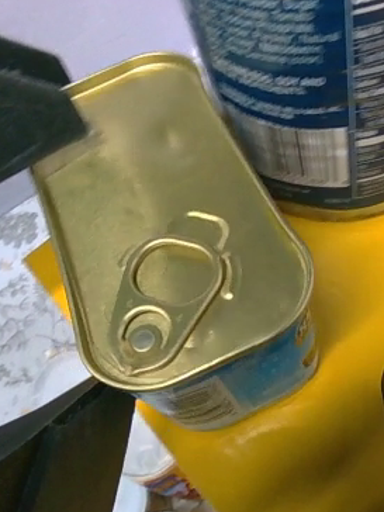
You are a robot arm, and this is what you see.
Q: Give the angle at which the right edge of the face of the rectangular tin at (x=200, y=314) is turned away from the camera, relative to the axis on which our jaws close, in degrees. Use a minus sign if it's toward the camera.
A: -10
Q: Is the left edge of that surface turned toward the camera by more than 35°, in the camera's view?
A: nope
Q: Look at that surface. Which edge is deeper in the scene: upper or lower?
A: upper
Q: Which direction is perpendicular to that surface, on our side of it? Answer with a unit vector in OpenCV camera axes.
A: x=-0.28, y=-0.54, z=-0.79
